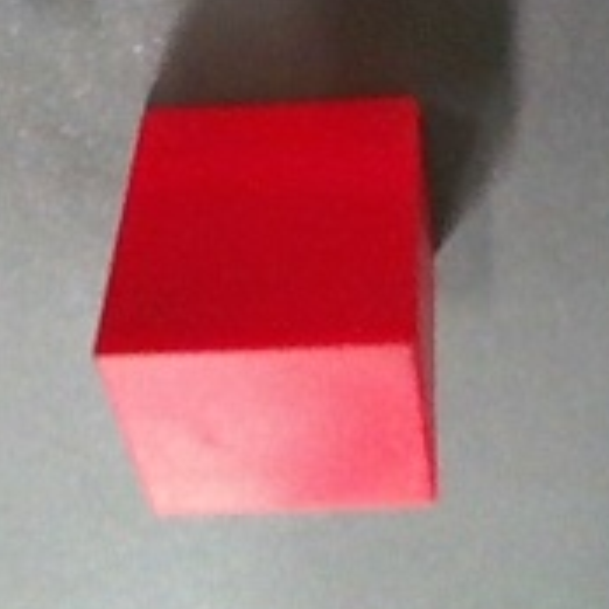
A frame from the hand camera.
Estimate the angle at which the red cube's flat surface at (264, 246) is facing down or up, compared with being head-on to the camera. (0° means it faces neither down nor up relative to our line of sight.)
Up by 36°
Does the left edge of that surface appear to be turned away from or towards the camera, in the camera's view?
Away
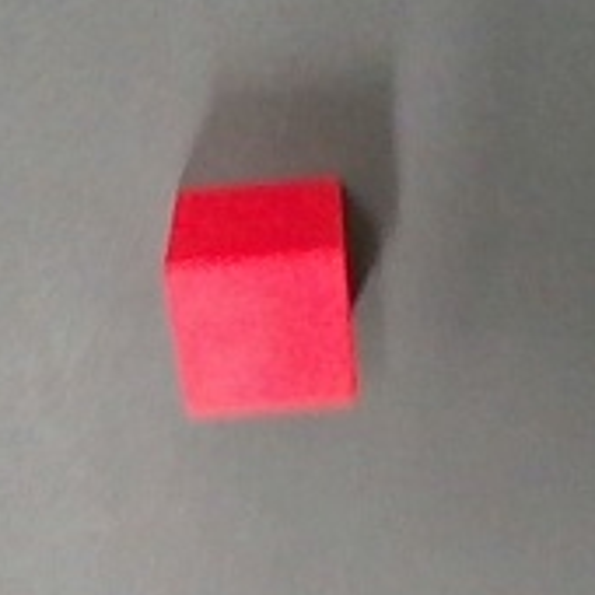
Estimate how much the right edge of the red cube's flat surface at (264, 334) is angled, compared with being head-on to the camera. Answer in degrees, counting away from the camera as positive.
-3
